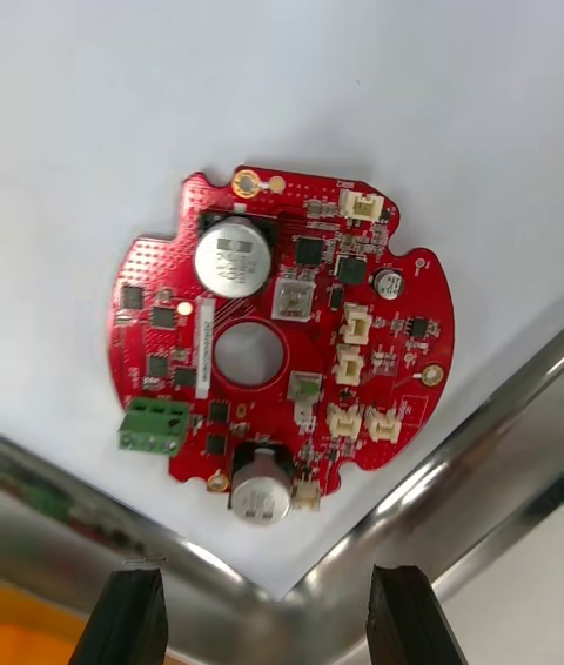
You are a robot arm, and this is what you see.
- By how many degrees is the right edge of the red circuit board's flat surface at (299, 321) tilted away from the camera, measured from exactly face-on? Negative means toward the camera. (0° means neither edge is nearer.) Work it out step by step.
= Normal (right, down, forward): (0.03, 0.33, -0.94)
Result: 4
